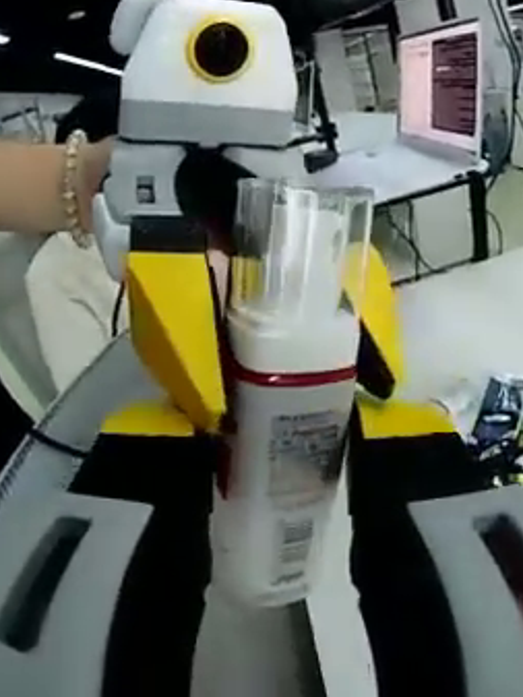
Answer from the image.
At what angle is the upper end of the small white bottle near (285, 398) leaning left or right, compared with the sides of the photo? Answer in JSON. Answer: {"direction": "right", "degrees": 5}
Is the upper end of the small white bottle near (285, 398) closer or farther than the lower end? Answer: closer
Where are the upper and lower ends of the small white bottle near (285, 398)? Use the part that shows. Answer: (301, 183) and (265, 607)
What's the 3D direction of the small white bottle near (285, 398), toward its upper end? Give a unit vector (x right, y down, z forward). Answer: (0.07, -0.96, -0.28)
